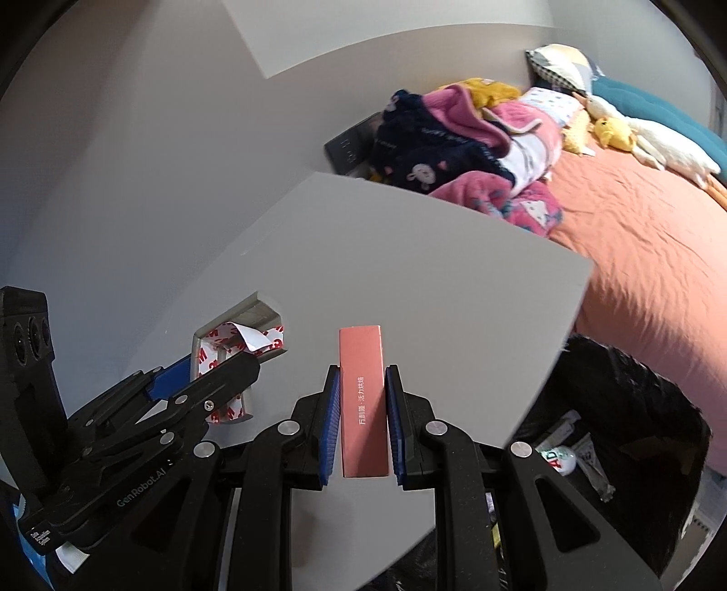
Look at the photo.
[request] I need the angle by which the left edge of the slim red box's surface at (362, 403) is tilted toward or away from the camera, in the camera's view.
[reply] Away by 4 degrees
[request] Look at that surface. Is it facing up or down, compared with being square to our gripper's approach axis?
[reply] Up
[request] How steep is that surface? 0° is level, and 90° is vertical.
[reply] 17 degrees
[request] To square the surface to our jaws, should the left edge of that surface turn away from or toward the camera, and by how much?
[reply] Turn it toward the camera by 3 degrees
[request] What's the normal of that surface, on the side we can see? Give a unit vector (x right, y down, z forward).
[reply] (-0.06, -0.49, -0.87)
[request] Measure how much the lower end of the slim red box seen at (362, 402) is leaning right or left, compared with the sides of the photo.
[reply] Right by 3 degrees
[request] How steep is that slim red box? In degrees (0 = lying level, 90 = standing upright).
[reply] 8 degrees
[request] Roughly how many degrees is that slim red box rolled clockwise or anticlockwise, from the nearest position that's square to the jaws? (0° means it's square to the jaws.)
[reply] Anticlockwise by 4 degrees
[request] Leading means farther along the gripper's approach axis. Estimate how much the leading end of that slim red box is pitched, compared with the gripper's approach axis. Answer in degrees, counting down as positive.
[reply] -48
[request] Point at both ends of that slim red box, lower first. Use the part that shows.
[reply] (367, 477) and (358, 326)
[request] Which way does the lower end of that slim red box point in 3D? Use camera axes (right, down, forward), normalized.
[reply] (0.05, 0.87, -0.49)
